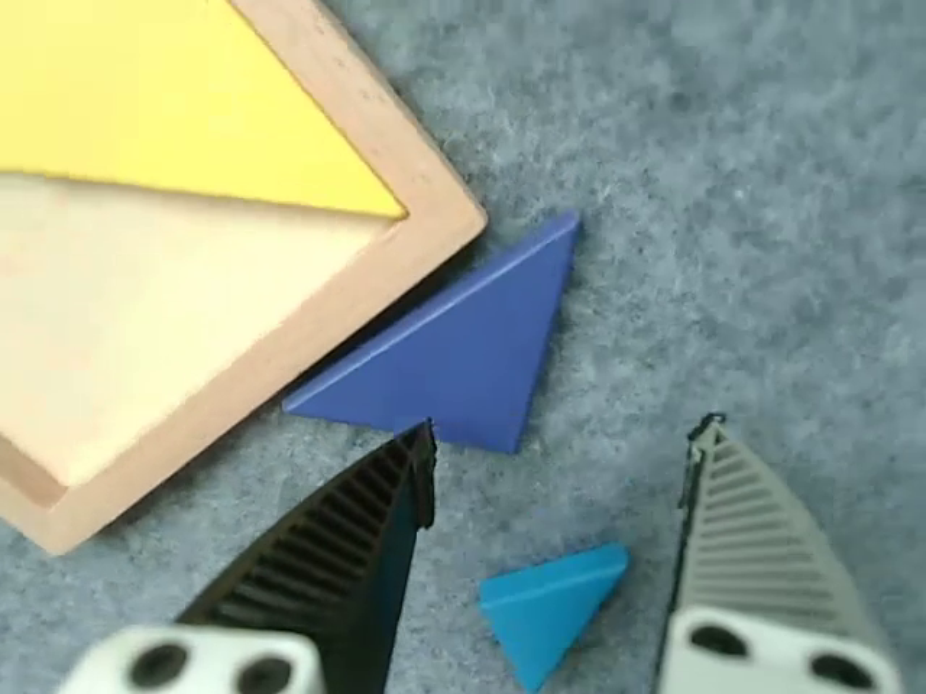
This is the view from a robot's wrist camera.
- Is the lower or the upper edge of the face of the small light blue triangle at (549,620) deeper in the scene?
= Lower.
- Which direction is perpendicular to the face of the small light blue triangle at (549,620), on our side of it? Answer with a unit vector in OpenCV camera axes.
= (-0.02, 0.41, -0.91)
